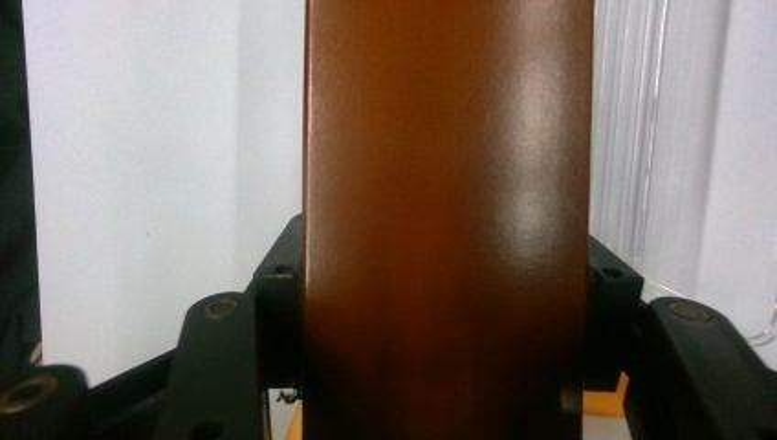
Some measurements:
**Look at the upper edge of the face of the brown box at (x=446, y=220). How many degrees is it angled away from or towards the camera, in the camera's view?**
5° towards the camera

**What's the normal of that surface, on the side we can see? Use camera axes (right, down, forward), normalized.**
[-0.03, 0.09, -1.00]

